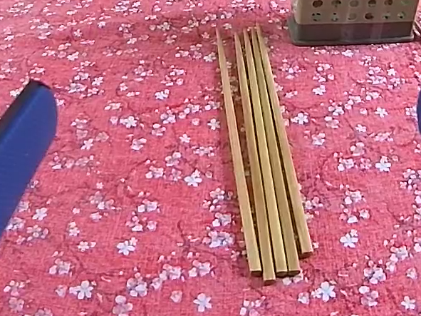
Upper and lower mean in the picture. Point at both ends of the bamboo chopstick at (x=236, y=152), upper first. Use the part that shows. (x=218, y=30) and (x=255, y=273)
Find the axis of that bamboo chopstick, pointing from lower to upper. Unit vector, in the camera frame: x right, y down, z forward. x=-0.06, y=-0.74, z=0.67
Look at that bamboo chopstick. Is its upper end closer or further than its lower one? Further.
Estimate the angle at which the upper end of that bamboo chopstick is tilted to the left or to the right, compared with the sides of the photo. Left by 9 degrees.
